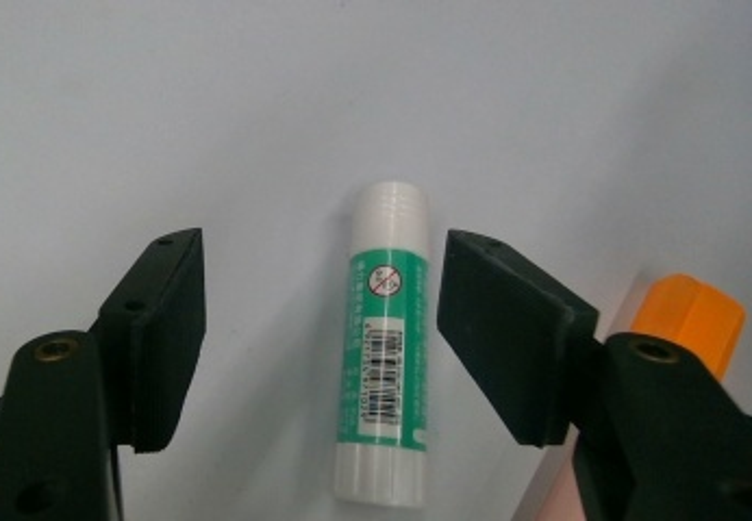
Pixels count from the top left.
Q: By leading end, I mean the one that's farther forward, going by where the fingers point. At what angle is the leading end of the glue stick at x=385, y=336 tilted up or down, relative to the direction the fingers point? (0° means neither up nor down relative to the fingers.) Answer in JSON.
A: {"direction": "up", "degrees": 48}
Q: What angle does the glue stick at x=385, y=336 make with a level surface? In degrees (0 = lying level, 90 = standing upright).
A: 0°
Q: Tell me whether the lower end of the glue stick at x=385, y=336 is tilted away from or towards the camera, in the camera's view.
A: Towards
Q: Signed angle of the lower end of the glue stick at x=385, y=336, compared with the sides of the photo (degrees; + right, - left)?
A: -2
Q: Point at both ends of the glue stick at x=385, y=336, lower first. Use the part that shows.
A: x=378, y=504 and x=391, y=183
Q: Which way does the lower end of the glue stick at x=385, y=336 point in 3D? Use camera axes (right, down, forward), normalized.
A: (-0.04, 0.91, -0.42)
